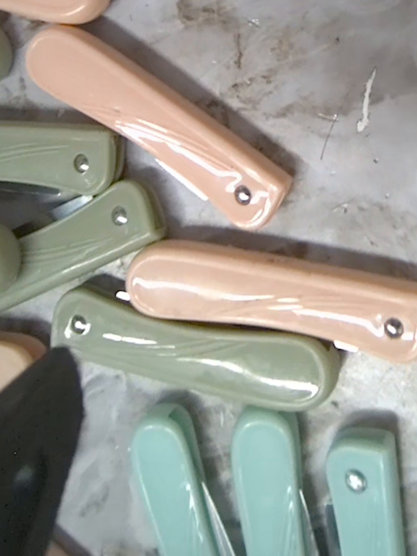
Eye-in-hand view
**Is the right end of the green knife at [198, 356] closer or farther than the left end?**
Closer.

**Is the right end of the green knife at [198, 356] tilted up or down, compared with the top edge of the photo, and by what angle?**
Down by 13°.

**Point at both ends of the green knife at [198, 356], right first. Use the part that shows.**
[338, 387] and [49, 323]

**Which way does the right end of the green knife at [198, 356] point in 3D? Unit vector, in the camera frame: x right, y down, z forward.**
x=0.89, y=0.19, z=-0.41

